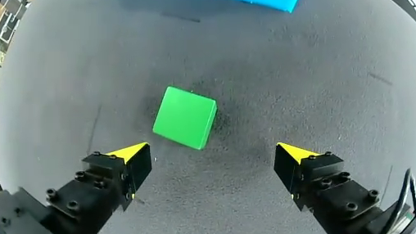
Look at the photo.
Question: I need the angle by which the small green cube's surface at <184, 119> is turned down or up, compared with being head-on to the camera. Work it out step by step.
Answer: Normal (right, down, forward): x=-0.02, y=-0.03, z=-1.00
Result: 1° up

